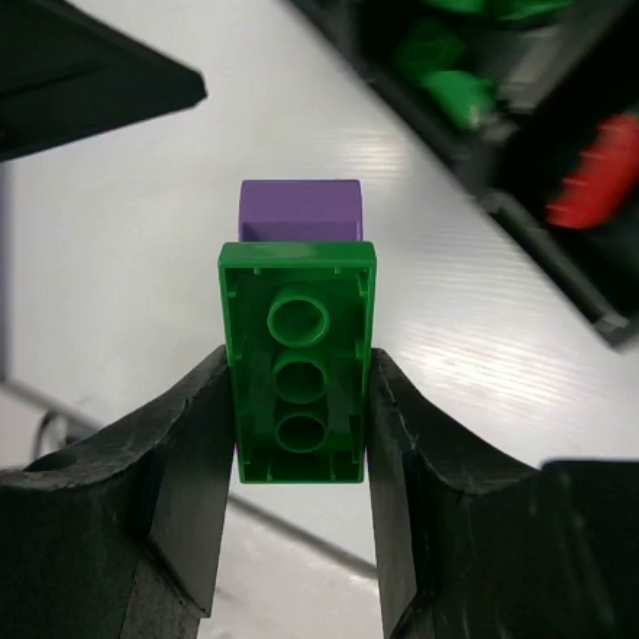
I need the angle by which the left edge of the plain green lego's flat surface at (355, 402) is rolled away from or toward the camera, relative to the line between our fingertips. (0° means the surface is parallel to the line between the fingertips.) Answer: 1° toward the camera.
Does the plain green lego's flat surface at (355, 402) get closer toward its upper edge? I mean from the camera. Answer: Yes.
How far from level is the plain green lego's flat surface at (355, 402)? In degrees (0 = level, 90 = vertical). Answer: 40°.
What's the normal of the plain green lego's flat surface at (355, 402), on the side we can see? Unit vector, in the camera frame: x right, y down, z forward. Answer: x=0.01, y=0.50, z=-0.86
